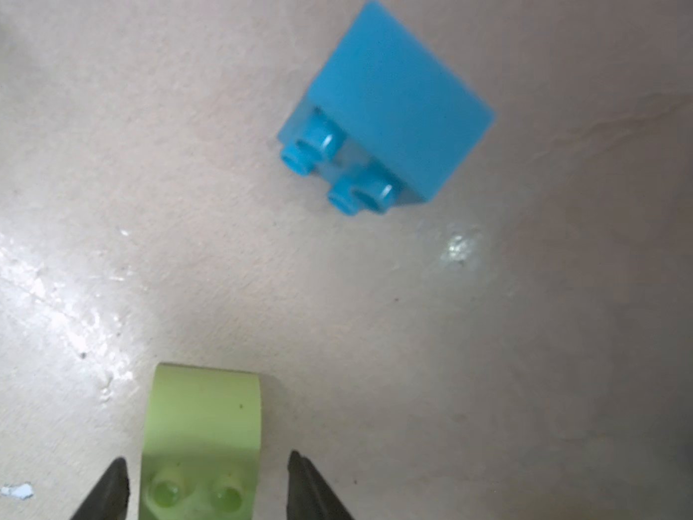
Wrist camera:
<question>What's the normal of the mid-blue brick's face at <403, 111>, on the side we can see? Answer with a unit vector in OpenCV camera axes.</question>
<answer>(0.35, 0.08, -0.93)</answer>
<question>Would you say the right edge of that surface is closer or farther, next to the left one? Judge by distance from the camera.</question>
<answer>farther</answer>
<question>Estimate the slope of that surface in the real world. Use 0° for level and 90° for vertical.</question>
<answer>2°</answer>
